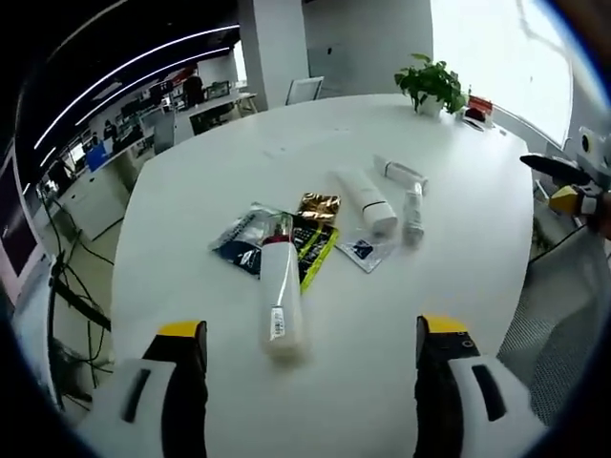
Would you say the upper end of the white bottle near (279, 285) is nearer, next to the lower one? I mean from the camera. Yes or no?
No
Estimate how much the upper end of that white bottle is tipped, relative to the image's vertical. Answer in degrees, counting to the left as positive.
2
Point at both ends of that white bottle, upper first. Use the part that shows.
(278, 213) and (283, 356)
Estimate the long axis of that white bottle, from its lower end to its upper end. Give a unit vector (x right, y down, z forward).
[-0.10, -0.72, 0.69]
